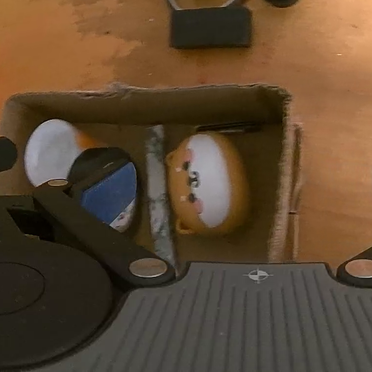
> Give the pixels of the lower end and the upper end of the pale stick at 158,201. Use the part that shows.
168,276 and 151,125
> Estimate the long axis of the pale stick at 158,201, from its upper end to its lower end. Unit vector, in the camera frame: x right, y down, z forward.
(0.11, 0.98, -0.14)
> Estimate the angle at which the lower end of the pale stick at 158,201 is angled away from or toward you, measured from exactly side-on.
Toward by 6 deg
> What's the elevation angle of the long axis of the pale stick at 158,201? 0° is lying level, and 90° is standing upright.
2 deg
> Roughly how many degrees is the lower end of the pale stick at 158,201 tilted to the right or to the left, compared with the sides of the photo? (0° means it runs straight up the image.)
Right by 6 deg
